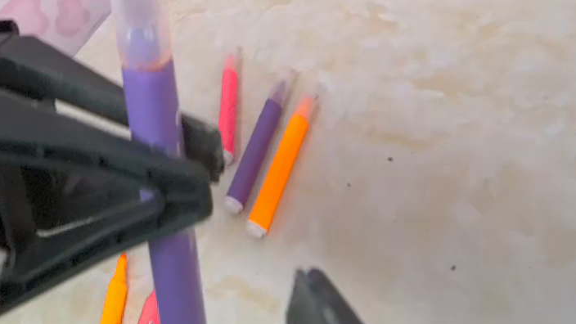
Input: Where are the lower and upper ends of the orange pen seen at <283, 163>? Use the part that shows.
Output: <253, 235> and <311, 93>
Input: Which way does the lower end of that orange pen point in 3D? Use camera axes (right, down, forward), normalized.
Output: x=-0.37, y=0.81, z=-0.46
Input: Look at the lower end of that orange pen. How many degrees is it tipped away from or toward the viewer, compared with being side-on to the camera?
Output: Toward by 28 degrees.
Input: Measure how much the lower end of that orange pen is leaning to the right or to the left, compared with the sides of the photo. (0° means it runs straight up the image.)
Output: Left by 22 degrees.
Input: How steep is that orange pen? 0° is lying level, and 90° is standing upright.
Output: 1 degree.
